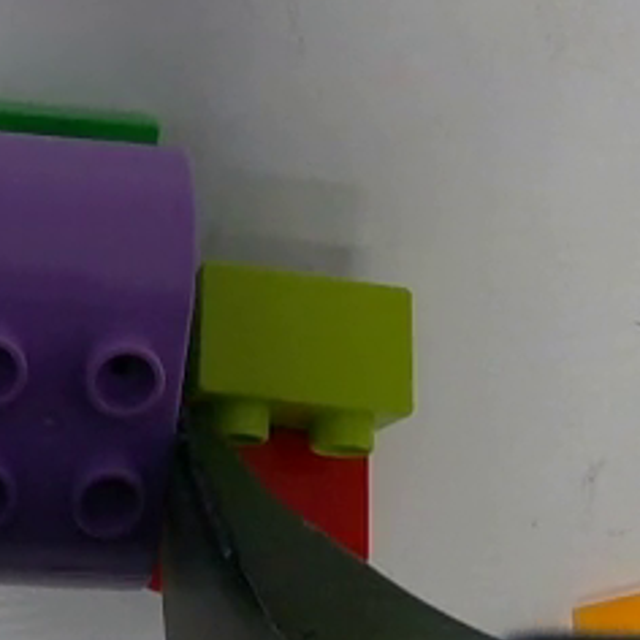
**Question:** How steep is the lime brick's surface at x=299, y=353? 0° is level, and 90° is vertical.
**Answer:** 35°

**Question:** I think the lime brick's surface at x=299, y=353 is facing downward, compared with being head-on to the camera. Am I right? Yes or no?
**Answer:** no

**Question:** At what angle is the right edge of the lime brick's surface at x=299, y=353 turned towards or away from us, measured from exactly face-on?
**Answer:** 21° away

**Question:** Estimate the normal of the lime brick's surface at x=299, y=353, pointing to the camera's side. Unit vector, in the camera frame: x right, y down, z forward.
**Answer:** x=0.37, y=-0.22, z=-0.91

